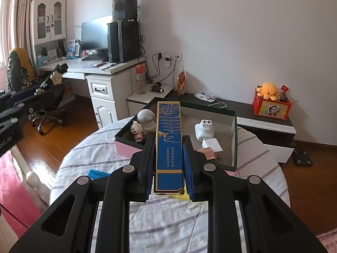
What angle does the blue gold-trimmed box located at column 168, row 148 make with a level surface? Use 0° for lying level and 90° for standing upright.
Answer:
11°
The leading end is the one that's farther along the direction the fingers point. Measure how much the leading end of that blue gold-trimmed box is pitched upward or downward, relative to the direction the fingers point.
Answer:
up by 24°
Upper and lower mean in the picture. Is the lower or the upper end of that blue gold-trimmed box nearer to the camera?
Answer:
lower
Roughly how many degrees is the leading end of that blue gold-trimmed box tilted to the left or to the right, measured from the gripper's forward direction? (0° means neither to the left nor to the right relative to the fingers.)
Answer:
right by 2°
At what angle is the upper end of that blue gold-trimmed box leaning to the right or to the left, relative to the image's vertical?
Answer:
right by 2°
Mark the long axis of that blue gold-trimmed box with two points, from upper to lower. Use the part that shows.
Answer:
column 170, row 101 and column 167, row 194
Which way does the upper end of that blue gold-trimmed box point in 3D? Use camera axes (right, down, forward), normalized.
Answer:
[0.03, -0.75, 0.67]
